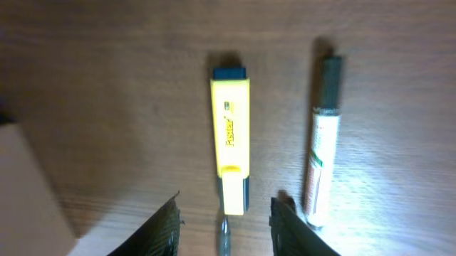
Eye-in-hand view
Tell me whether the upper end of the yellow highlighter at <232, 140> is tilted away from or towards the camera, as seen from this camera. towards
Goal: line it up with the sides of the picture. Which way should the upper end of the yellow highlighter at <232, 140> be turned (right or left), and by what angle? turn it 1 degree right
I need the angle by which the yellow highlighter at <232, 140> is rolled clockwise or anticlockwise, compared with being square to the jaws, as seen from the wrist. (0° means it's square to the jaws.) 2 degrees anticlockwise
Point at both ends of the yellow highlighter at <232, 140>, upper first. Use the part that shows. <230, 68> and <233, 215>
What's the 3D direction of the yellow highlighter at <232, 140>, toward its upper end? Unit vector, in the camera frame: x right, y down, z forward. x=-0.03, y=-0.93, z=-0.37
